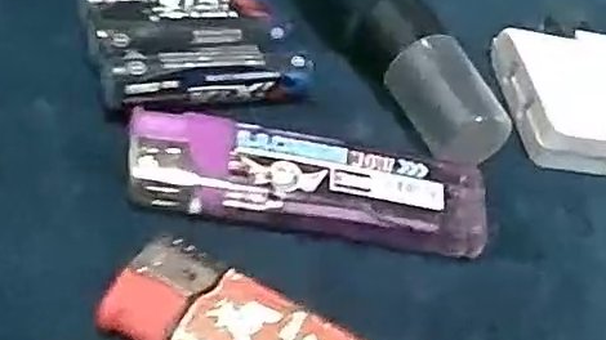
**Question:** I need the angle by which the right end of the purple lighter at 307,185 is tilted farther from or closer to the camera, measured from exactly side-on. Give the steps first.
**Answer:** Ends: right 490,228; left 123,150
Axis, left to right (right, down, forward): [0.96, 0.20, 0.19]
Result: farther from the camera by 12 degrees

